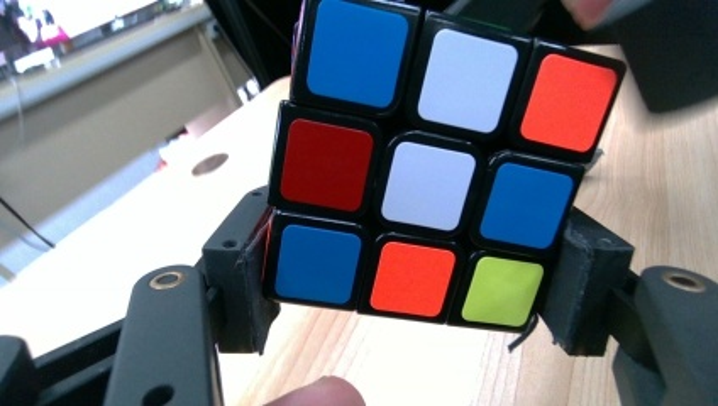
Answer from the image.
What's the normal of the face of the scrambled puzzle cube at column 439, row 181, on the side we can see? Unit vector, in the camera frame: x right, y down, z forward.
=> (0.01, 0.27, -0.96)
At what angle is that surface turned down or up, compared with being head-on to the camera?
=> down by 13 degrees
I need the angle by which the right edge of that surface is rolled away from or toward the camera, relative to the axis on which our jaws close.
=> 0 degrees
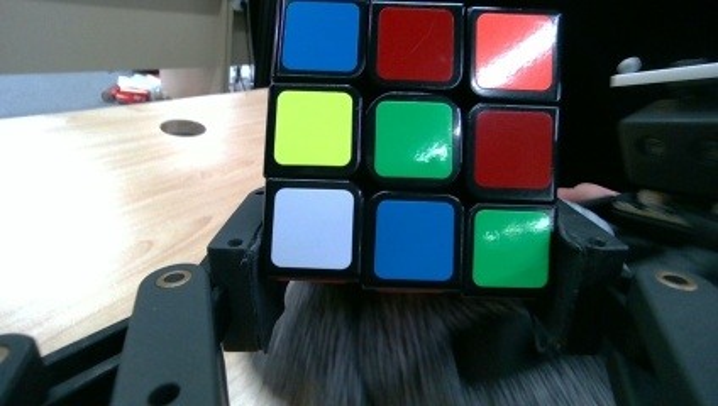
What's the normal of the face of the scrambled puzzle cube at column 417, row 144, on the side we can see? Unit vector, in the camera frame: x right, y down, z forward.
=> (-0.04, -0.01, -1.00)
